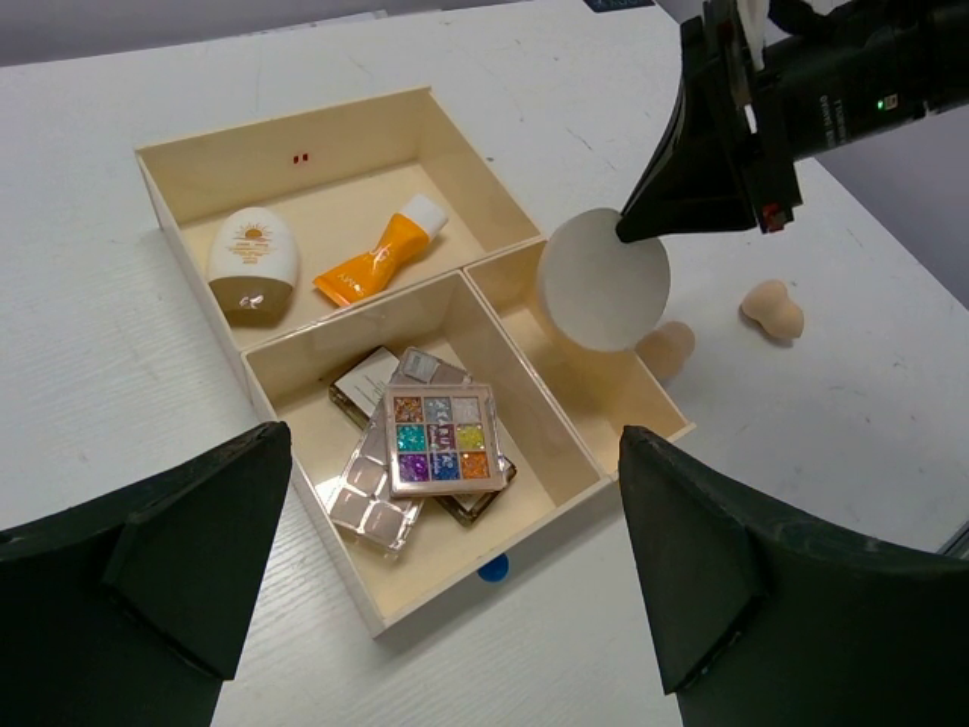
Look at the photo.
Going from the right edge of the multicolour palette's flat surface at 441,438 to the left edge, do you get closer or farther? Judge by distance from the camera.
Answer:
closer
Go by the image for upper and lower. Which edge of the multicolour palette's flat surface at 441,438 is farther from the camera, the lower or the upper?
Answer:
the upper edge
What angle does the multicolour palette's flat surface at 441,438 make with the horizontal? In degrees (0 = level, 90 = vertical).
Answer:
3°
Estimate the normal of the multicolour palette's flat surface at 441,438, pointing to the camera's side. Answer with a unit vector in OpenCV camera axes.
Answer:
x=0.28, y=-0.49, z=-0.82
